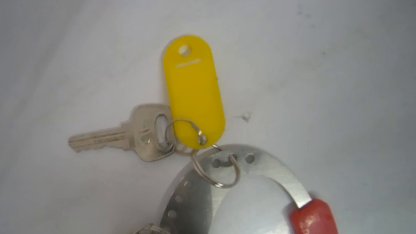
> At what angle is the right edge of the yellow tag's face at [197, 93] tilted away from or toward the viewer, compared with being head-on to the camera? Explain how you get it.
Normal (right, down, forward): [0.18, -0.19, -0.97]
Result: away by 7°
